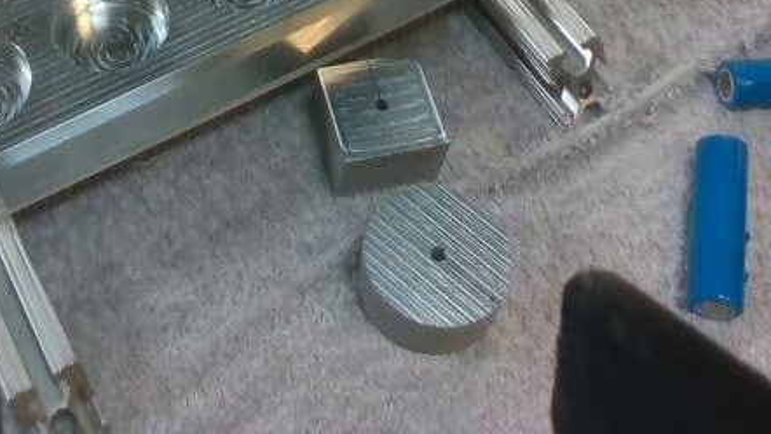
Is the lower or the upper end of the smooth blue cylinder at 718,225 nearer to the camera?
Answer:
lower
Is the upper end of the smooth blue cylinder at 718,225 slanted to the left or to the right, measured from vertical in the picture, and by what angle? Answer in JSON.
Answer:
{"direction": "right", "degrees": 1}
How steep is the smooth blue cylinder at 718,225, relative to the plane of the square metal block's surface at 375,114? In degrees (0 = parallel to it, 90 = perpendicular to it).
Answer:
2 deg
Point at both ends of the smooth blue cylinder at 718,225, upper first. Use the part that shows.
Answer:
719,134 and 716,318
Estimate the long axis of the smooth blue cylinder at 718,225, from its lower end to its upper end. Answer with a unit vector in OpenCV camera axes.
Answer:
[0.19, -0.88, 0.43]
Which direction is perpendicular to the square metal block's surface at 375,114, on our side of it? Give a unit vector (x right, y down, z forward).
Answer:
[0.10, -0.40, -0.91]
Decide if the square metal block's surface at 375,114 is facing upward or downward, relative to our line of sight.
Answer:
up
